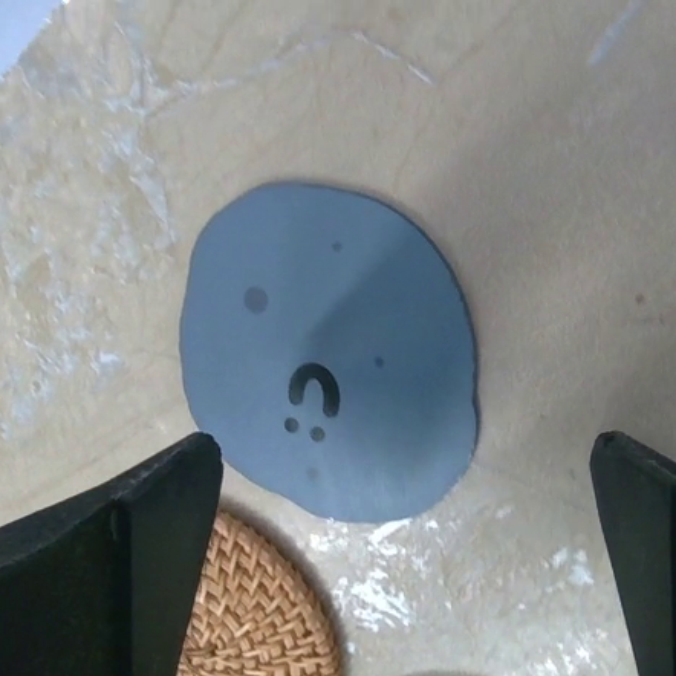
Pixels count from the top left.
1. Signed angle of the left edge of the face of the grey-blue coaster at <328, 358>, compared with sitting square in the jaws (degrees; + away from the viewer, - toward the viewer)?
16
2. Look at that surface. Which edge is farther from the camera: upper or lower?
the lower edge
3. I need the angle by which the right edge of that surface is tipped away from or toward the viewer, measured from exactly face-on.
toward the viewer by 24°
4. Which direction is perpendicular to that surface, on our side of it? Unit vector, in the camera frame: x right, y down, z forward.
x=-0.38, y=0.20, z=-0.90
